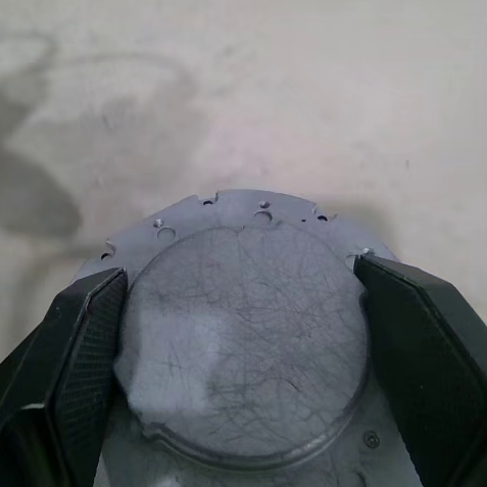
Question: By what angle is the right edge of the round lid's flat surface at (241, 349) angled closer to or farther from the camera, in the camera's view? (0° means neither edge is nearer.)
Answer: 2° farther

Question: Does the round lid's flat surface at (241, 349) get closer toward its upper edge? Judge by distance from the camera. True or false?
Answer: false

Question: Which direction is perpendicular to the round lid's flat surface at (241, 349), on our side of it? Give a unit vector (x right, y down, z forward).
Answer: [0.03, -0.60, -0.80]

